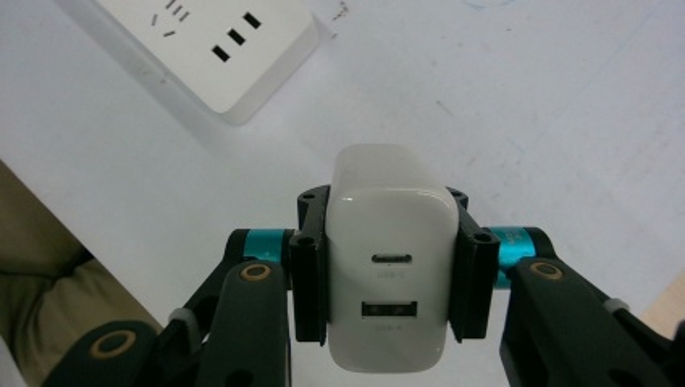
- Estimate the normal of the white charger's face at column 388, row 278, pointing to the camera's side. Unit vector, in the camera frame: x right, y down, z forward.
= x=0.00, y=0.30, z=-0.95
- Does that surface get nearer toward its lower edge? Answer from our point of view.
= No.
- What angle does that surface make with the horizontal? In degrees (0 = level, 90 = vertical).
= 21°.
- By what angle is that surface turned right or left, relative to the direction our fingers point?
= 0°.
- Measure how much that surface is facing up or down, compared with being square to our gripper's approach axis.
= 0°.
